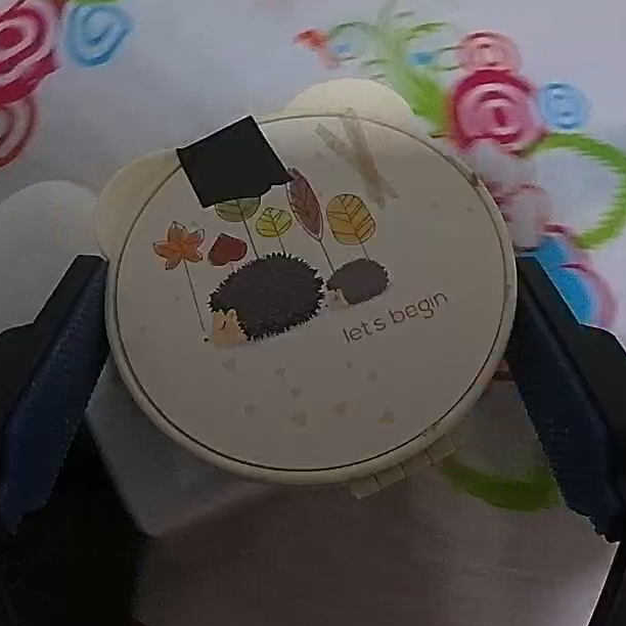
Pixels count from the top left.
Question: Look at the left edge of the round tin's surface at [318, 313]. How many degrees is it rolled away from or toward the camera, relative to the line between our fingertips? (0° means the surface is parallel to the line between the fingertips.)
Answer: 8° away from the camera

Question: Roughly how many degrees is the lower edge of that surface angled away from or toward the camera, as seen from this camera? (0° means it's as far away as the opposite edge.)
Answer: 20° toward the camera

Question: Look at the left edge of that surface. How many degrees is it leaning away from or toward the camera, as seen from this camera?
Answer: 7° away from the camera

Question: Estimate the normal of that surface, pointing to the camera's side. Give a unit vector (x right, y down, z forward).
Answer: x=-0.12, y=-0.34, z=-0.93

